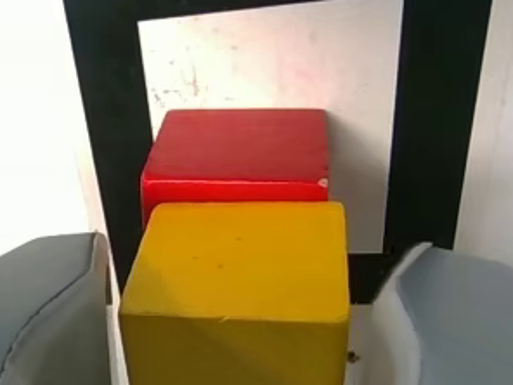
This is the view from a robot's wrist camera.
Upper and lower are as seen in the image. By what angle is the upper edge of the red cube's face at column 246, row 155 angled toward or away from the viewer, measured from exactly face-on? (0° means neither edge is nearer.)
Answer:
65 degrees away from the viewer
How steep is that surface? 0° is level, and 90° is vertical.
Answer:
90 degrees
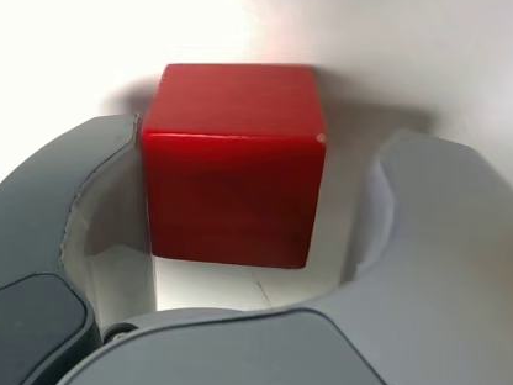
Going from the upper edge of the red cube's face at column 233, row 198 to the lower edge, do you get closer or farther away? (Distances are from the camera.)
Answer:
farther away
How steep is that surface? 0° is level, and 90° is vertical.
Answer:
5 degrees
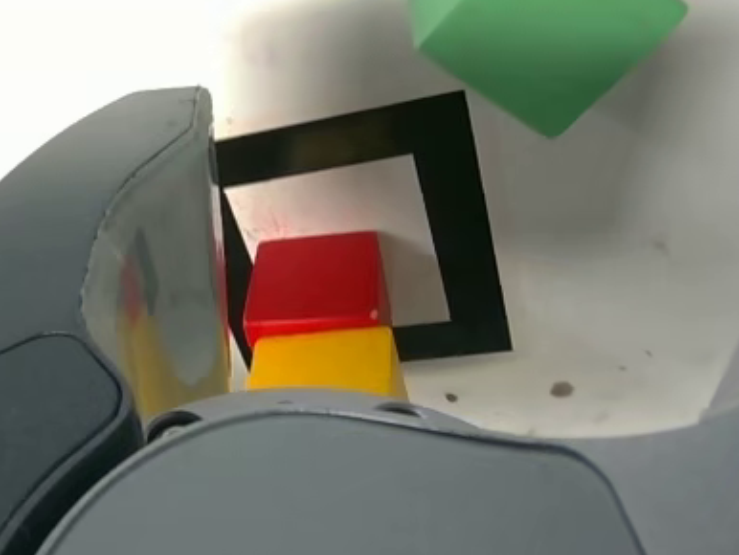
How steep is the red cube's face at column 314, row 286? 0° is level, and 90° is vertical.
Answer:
89 degrees
